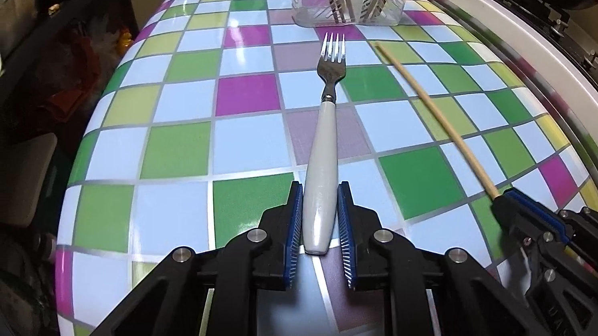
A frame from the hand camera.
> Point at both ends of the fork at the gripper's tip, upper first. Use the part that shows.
334,33 and 315,255
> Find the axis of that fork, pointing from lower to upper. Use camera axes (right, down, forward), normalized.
x=0.13, y=-0.80, z=0.58
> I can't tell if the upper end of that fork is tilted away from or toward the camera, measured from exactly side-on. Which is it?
Away.
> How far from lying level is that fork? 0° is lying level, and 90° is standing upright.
4 degrees.
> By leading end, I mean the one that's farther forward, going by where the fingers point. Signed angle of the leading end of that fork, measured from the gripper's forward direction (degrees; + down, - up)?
-29
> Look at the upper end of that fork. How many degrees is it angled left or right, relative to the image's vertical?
5 degrees right.
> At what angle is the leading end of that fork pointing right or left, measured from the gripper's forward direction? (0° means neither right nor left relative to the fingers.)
5 degrees right.
